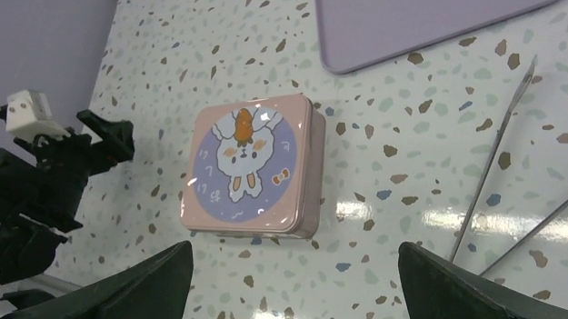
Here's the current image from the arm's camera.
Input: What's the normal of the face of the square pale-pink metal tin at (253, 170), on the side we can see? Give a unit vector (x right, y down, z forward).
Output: [-0.46, -0.35, -0.82]
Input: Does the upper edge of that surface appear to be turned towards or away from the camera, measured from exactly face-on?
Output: away
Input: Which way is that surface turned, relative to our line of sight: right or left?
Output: left
